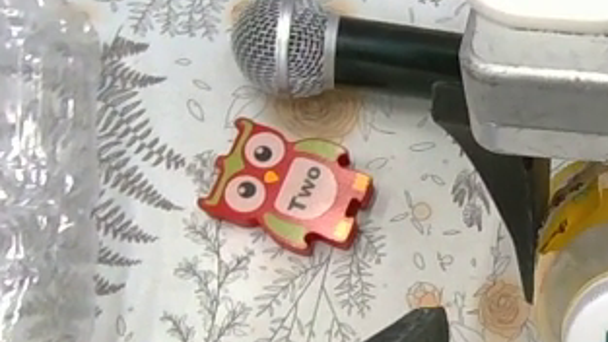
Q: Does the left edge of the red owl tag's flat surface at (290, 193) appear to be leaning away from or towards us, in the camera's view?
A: away
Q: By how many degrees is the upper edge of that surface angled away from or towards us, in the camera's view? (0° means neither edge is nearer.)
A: away by 15°
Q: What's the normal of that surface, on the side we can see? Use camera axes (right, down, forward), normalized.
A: x=-0.13, y=-0.28, z=-0.95
